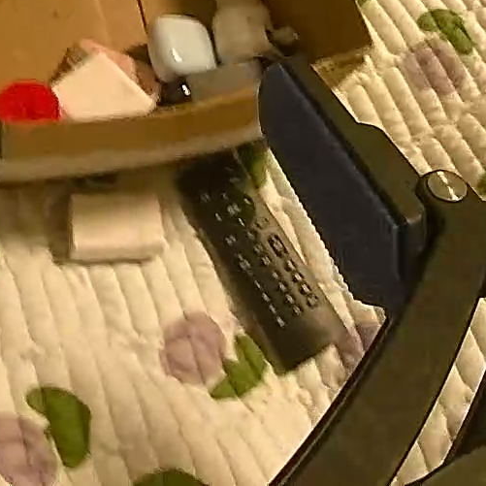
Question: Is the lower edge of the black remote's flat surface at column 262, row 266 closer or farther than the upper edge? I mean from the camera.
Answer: Closer.

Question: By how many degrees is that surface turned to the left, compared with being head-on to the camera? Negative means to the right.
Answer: -15

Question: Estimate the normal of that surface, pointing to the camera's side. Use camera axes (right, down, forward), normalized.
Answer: [0.22, -0.30, -0.93]

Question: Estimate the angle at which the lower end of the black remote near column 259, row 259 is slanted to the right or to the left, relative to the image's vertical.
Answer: 30 degrees to the right.

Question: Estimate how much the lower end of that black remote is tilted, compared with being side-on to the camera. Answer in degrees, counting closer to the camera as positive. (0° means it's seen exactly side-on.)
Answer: 7

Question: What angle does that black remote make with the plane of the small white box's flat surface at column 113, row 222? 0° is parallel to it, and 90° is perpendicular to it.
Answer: 1 degree.

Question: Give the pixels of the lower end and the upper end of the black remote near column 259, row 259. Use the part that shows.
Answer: column 315, row 358 and column 200, row 158

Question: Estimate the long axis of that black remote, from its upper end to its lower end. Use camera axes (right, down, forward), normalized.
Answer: [0.50, 0.85, -0.15]

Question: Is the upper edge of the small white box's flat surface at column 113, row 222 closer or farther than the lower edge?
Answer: Farther.

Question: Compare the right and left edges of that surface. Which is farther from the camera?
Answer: The right edge.

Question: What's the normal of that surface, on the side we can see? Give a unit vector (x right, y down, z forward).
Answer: [0.33, -0.38, -0.86]

